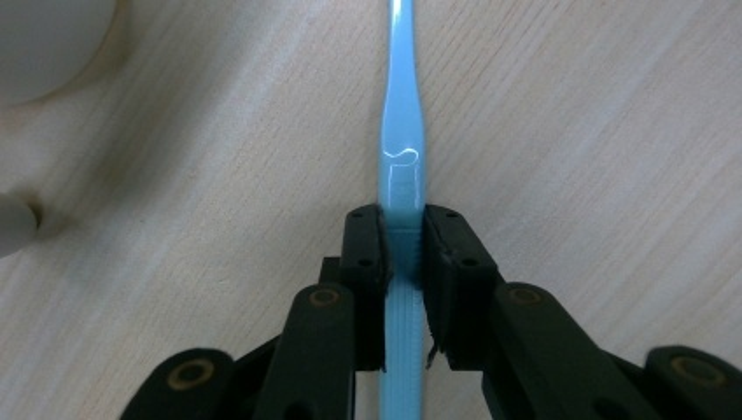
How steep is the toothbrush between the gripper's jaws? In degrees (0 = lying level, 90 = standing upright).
2°

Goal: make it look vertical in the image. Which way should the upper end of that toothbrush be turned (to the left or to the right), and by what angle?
Turn it 1° right

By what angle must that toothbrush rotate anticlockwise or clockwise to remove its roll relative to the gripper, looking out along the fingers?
Turn it 2° clockwise

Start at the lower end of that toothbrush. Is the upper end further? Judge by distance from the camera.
Nope

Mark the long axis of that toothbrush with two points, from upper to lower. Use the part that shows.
(399, 0) and (407, 419)

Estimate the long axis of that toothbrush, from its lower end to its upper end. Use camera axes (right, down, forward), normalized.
(-0.03, -0.99, -0.15)

